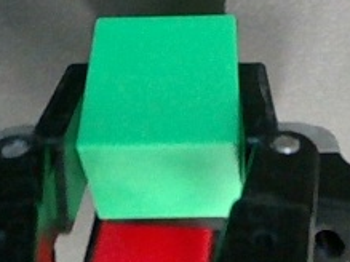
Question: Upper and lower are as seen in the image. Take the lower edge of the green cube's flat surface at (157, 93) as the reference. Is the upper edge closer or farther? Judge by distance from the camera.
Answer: Farther.

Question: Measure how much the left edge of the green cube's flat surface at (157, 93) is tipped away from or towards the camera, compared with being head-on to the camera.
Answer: 7 deg away.

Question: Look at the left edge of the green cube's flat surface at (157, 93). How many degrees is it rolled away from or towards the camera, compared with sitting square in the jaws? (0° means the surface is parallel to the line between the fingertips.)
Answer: 2 deg away.

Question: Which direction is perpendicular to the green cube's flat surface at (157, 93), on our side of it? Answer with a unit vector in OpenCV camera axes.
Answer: [-0.08, -0.50, -0.86]

